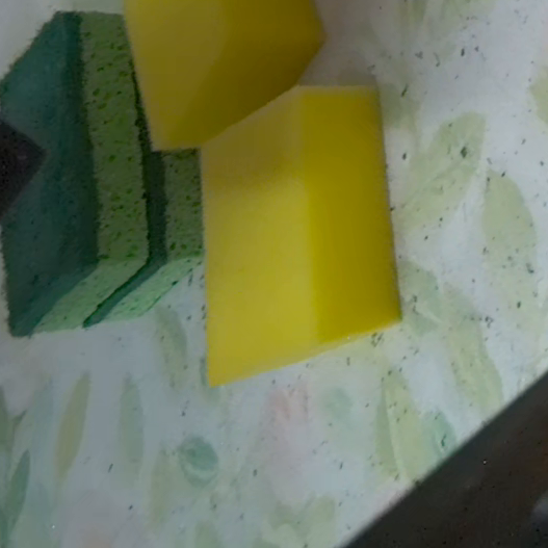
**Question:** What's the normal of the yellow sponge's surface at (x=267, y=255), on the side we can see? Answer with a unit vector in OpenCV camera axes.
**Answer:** [-0.91, 0.11, -0.39]

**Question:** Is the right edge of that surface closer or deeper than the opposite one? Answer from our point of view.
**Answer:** closer

